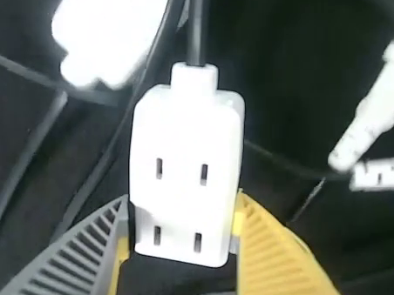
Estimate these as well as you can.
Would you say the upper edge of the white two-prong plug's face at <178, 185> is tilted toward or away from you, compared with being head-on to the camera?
toward

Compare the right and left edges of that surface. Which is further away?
left

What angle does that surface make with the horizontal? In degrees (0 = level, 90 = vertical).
12 degrees

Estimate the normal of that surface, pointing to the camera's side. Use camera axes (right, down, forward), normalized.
[-0.18, 0.34, -0.92]

